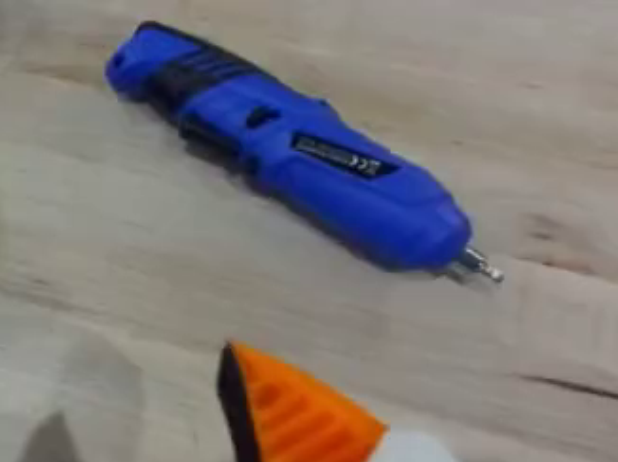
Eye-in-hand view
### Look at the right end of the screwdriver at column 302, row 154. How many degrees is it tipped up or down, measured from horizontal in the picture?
down by 33°

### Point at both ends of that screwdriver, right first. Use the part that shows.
column 500, row 282 and column 122, row 39

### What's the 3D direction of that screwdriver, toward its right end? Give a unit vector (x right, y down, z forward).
x=0.81, y=0.59, z=-0.03

